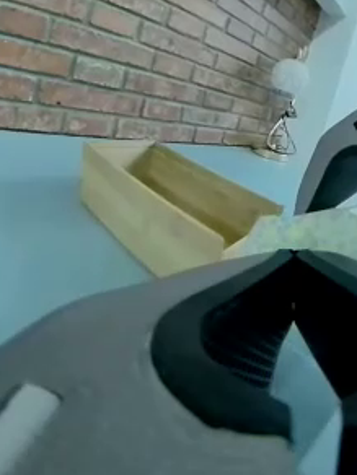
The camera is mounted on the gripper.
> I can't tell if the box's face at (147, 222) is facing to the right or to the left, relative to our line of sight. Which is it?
to the left
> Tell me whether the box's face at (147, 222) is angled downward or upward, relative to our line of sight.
downward
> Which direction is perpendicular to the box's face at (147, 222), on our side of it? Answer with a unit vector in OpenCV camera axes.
(-0.71, 0.35, -0.61)
